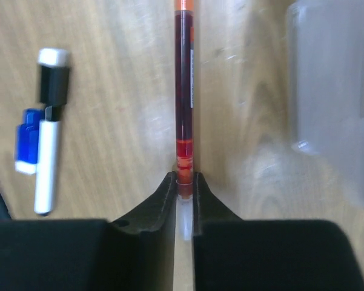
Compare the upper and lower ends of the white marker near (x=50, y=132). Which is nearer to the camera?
Upper
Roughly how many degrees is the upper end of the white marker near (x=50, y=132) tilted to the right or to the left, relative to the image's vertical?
6° right
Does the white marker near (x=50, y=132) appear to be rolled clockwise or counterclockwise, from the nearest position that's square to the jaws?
CW
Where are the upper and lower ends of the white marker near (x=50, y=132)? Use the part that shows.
(x=58, y=48) and (x=41, y=215)
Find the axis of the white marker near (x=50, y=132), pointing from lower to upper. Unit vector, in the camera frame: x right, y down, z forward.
[0.29, -0.89, -0.36]
